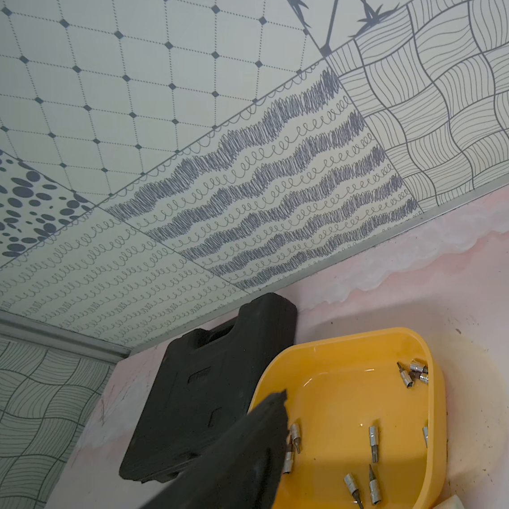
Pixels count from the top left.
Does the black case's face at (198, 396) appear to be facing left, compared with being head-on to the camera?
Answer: yes
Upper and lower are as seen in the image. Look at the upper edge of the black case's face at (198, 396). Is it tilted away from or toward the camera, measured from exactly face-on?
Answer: away
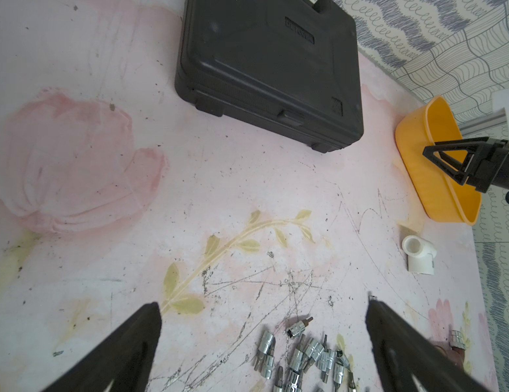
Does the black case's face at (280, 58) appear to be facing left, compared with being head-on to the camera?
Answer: no
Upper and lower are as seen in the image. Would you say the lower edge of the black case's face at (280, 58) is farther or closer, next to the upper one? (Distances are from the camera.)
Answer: closer
